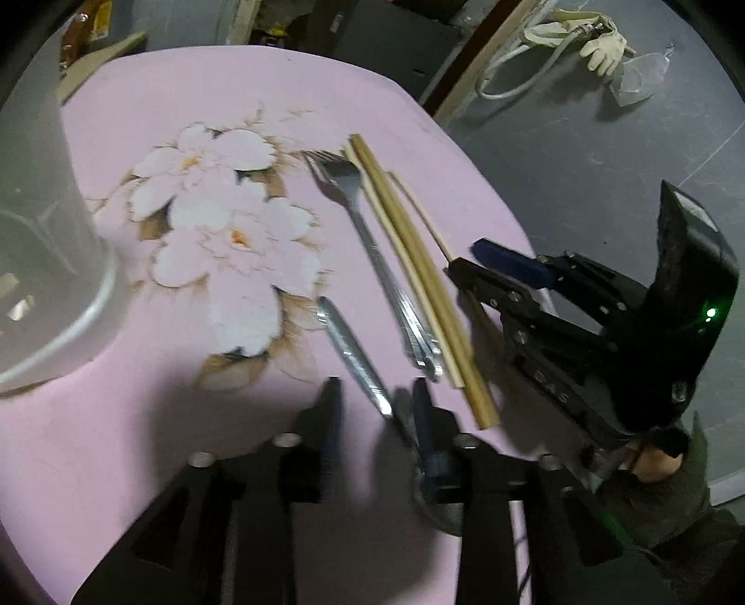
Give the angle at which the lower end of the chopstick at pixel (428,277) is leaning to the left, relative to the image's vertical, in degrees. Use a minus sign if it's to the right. -25
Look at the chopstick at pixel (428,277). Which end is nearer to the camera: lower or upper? the lower end
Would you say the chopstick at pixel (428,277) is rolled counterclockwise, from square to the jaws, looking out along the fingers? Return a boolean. true
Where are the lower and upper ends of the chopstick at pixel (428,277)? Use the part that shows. (490,427) and (353,134)
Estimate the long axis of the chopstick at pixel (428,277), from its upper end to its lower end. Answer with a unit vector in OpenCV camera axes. x=0.35, y=0.89, z=-0.30
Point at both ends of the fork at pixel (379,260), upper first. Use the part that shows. (317,143) and (437,381)
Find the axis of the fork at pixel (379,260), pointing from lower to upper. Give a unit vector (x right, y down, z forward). x=-0.42, y=-0.89, z=0.20
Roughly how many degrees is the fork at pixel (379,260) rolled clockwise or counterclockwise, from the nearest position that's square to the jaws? counterclockwise by 27 degrees
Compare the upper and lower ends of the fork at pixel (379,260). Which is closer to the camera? the lower end
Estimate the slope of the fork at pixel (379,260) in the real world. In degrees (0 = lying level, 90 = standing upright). 3 degrees
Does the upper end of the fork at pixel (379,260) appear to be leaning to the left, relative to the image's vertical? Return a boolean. true
